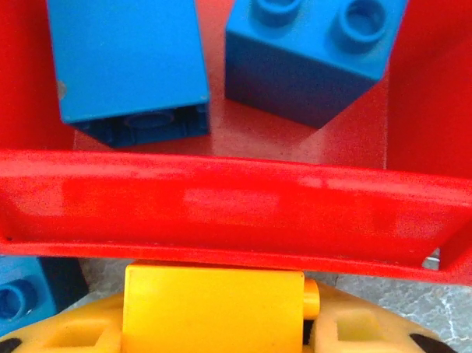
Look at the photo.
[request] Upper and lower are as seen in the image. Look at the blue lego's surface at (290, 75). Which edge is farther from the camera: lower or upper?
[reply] lower
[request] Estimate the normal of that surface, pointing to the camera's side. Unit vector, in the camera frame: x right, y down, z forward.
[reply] x=-0.33, y=0.94, z=-0.10
